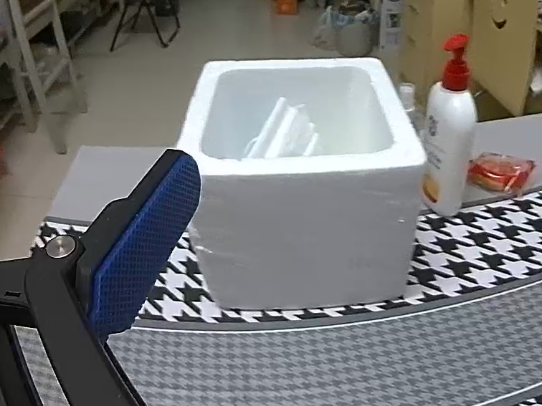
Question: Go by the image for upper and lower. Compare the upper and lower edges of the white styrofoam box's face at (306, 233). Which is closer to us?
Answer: The upper edge

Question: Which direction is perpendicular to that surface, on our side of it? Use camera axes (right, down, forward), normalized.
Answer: (-0.01, 0.68, -0.74)

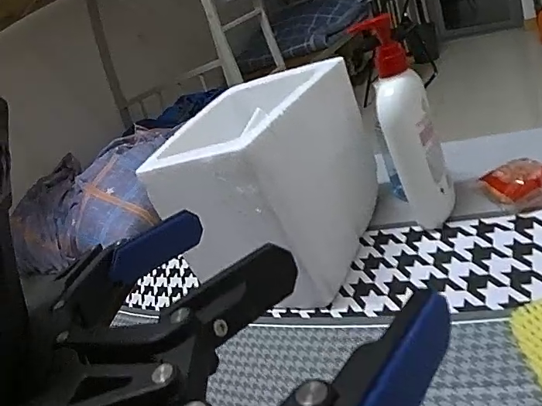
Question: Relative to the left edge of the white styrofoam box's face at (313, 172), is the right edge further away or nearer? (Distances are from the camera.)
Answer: Further away

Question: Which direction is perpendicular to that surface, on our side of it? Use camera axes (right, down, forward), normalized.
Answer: (0.75, -0.07, -0.66)

